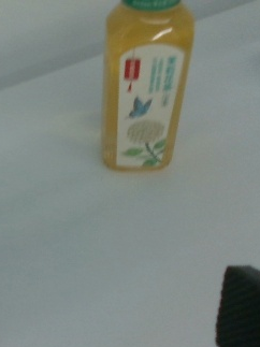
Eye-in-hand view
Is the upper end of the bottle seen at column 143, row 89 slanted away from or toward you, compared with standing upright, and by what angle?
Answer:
Away by 2 degrees.
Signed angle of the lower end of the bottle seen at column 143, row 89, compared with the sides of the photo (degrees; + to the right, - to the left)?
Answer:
-7
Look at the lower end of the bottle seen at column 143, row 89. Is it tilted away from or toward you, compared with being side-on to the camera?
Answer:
Away.
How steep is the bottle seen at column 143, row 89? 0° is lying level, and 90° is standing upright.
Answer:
88 degrees.
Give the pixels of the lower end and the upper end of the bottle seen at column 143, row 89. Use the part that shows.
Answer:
column 134, row 171 and column 153, row 0
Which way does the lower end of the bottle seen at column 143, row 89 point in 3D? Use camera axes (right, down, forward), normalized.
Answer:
x=-0.07, y=0.72, z=0.69
